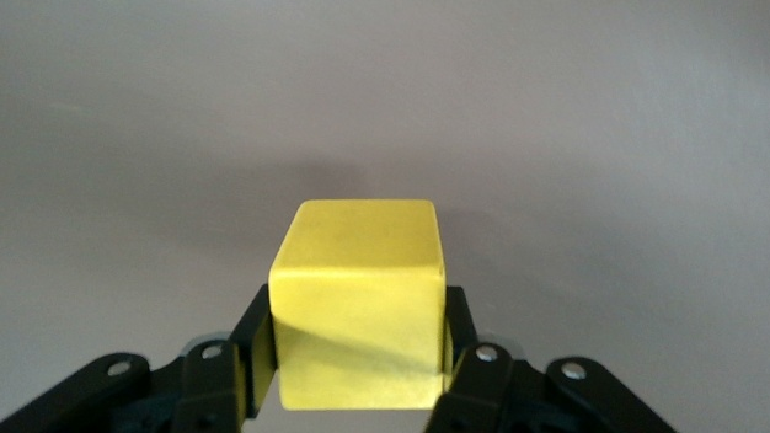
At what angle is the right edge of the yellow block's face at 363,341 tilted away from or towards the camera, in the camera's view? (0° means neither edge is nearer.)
Towards the camera by 5°.
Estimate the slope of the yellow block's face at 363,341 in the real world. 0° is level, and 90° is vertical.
4°.
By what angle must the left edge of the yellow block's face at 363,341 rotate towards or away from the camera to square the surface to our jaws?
Turn it towards the camera by 1°.
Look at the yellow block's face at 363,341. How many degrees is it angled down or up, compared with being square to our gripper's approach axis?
Down by 6°.
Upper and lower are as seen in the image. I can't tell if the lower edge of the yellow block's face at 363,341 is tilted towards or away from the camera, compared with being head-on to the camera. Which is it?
Away from the camera.
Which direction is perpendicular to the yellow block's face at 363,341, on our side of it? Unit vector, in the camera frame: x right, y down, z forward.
(-0.03, 0.38, -0.93)
